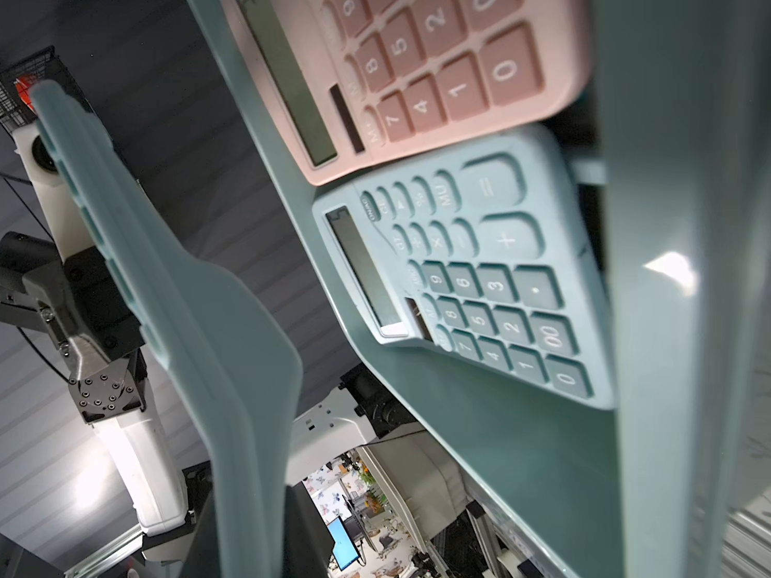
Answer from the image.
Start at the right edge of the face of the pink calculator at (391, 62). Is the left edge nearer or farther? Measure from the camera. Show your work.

Normal (right, down, forward): (-0.70, 0.57, -0.42)
Result: farther

